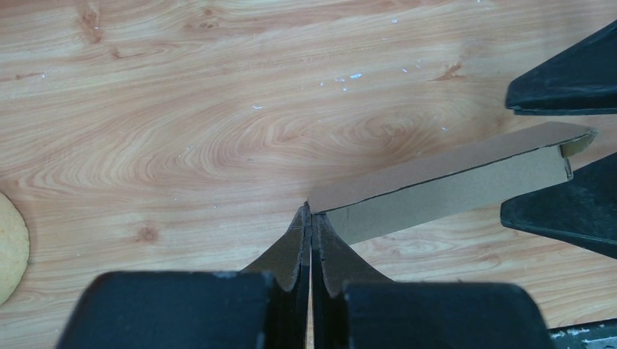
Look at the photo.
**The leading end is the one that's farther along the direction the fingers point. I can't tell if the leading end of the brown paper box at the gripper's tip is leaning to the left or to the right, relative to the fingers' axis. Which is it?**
right

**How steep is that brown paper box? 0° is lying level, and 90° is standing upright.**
2 degrees

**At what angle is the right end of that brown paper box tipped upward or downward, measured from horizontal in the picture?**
17 degrees up

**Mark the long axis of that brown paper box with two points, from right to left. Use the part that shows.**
(599, 139) and (315, 224)

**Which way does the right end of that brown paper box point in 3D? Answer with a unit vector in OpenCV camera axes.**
x=0.96, y=-0.28, z=0.04

